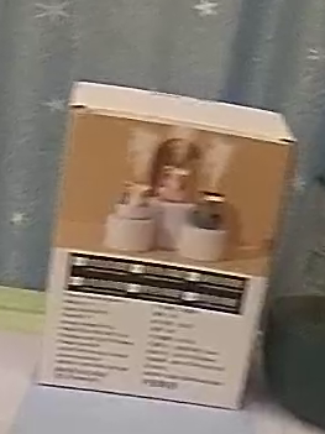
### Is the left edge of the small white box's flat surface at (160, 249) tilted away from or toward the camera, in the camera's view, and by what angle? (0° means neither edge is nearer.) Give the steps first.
Normal (right, down, forward): (0.02, 0.22, -0.98)
Result: toward by 1°

